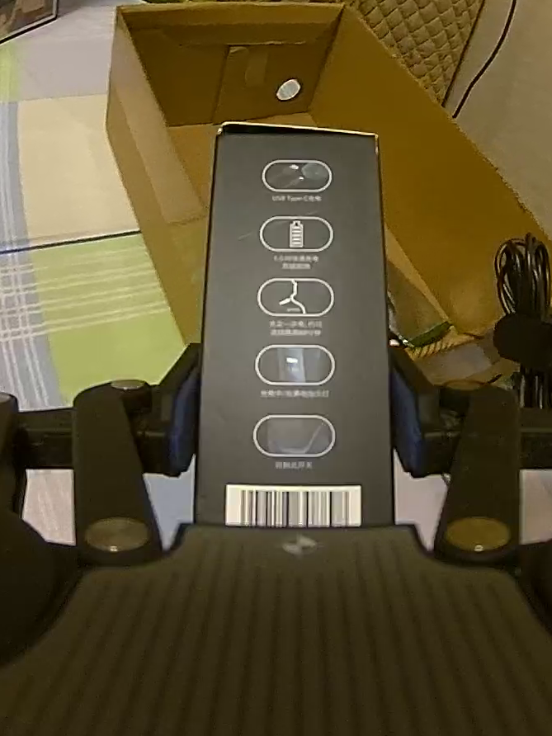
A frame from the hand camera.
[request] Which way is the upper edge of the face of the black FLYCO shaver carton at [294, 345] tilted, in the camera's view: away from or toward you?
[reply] Away from me.
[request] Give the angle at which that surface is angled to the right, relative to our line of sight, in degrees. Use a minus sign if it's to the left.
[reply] 4
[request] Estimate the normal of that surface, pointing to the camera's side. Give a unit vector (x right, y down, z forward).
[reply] [0.04, -0.23, -0.97]
